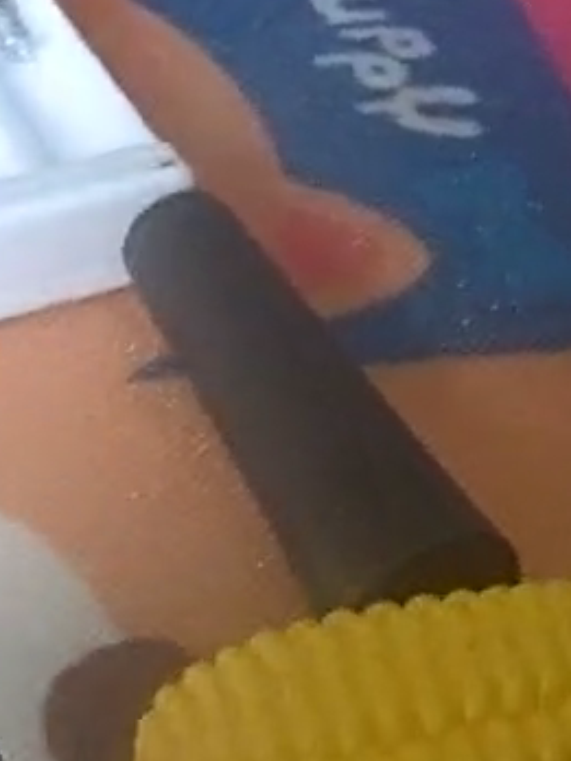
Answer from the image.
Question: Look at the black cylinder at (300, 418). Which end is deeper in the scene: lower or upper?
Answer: upper

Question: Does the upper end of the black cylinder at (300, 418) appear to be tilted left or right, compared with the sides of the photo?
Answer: left

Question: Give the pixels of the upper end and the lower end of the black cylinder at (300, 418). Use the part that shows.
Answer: (157, 203) and (446, 632)

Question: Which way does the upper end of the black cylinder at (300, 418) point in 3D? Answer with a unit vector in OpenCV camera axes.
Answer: [-0.41, -0.61, 0.68]

